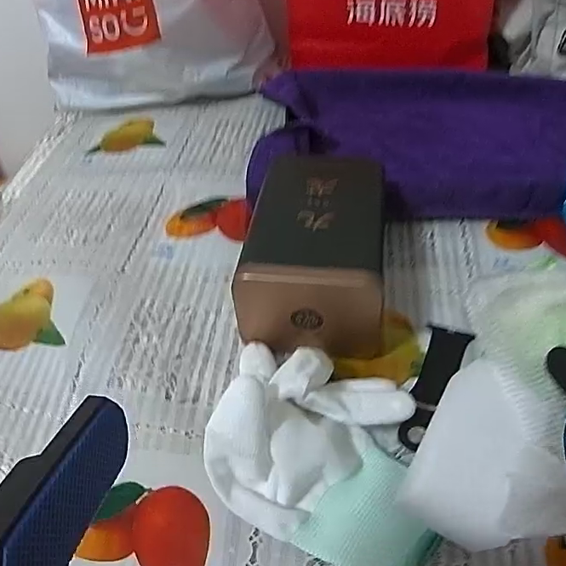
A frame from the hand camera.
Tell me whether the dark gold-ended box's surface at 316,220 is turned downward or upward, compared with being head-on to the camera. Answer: Up.
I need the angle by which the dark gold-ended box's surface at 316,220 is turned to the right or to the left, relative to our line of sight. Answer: Left by 2°.
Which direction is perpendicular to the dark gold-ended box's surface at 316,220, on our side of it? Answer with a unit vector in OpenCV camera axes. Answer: (-0.07, -0.69, -0.72)
